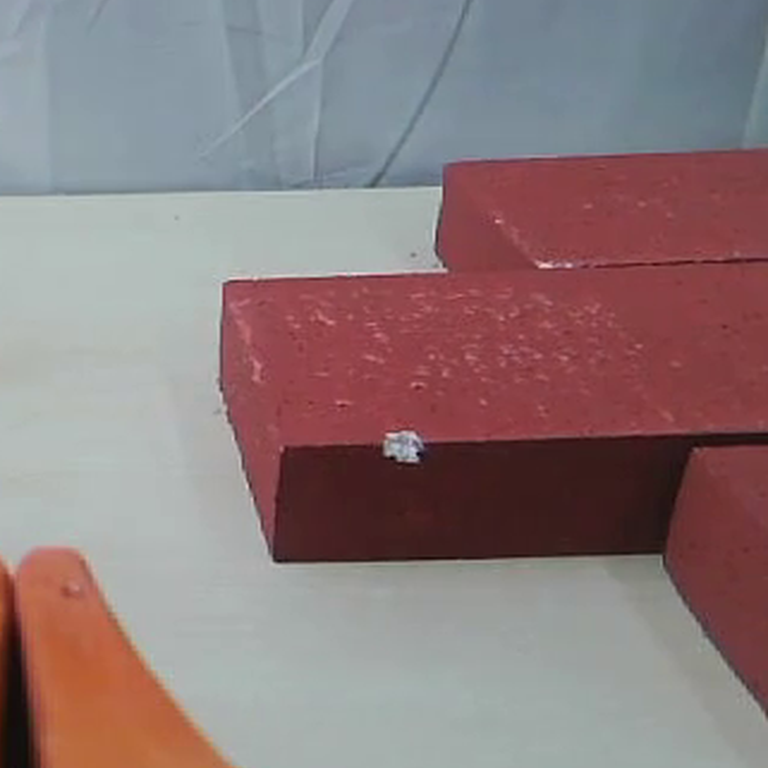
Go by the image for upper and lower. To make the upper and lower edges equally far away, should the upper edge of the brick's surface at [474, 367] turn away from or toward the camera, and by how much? turn it toward the camera by 60°
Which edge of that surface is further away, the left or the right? right
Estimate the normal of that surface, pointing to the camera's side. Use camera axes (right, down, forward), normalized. (0.12, -0.85, -0.52)
